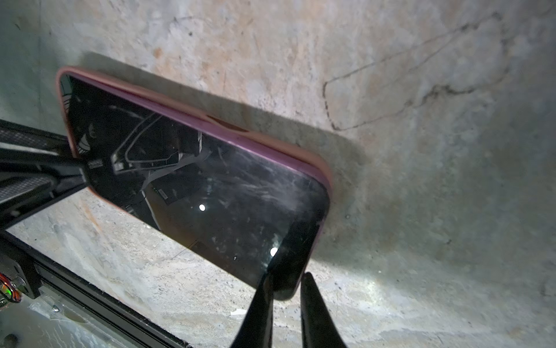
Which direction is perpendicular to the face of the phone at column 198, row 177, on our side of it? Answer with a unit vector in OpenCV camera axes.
[-0.37, 0.35, -0.86]
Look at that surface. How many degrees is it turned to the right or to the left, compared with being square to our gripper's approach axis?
21 degrees to the left.
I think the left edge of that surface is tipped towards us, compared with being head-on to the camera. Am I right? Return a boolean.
False
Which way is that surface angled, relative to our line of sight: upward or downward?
Downward.
